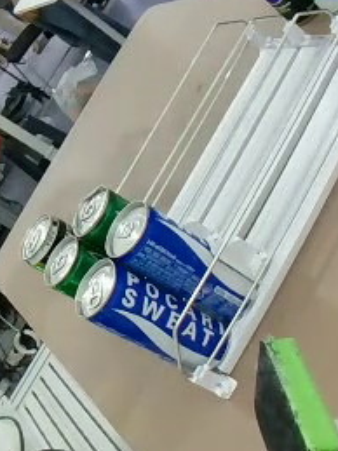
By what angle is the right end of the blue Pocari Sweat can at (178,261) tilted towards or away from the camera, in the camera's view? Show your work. Ends: right (243,302); left (114,221)
Axis, left to right (right, down, forward): (0.74, 0.49, 0.47)
Result: Away by 31 degrees
